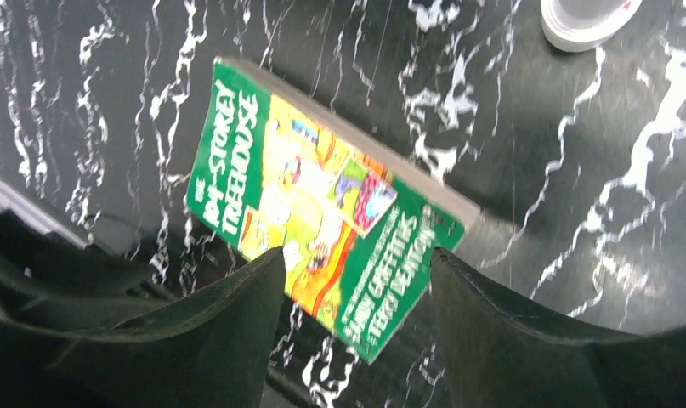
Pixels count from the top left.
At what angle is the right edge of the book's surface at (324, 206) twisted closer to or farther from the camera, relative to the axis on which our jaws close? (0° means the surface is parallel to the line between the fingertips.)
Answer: 28 degrees closer to the camera
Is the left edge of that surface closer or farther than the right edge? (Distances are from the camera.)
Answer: farther
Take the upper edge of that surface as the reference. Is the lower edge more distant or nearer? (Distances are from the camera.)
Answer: more distant
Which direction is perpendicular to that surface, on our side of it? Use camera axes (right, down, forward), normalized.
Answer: x=-0.50, y=0.26, z=-0.83
